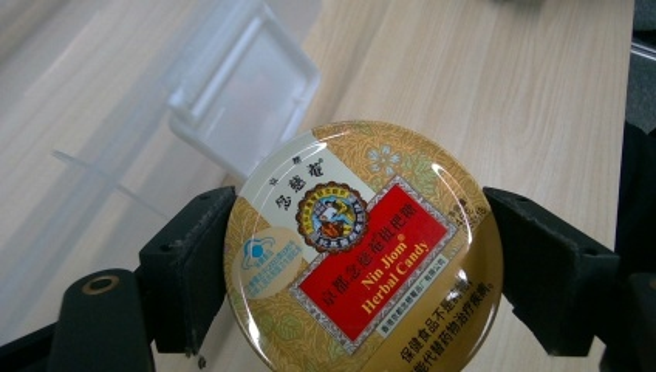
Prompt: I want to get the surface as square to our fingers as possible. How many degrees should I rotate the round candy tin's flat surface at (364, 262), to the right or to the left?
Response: Turn it left by 1°.

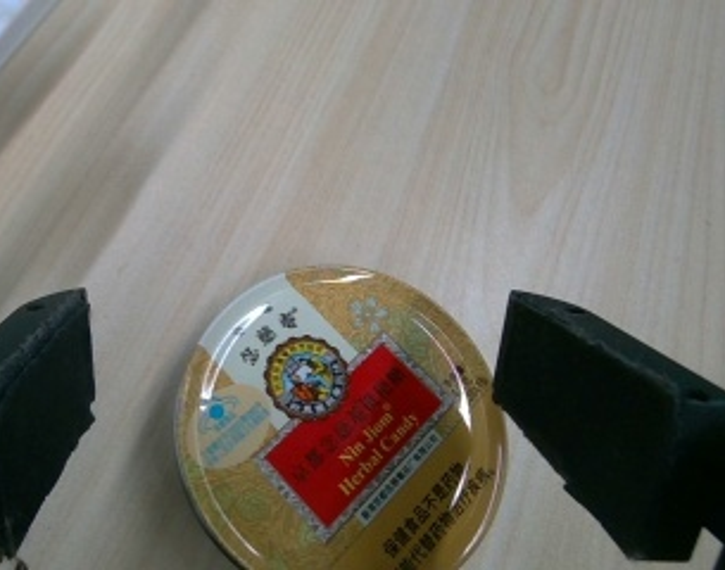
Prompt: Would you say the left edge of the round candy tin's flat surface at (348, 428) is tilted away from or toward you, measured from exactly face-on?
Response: Toward.

